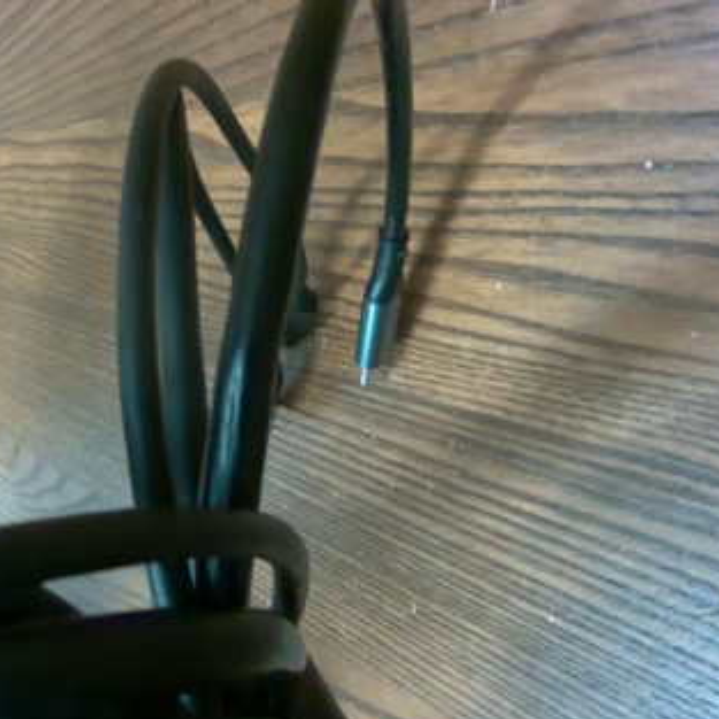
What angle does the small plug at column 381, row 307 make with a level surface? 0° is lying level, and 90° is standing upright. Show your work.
Ends: upper column 396, row 227; lower column 366, row 385
Axis, lower to upper (right, down, forward): (0.16, -0.89, -0.42)
Up: (-0.69, 0.16, -0.70)
Result: 2 deg.
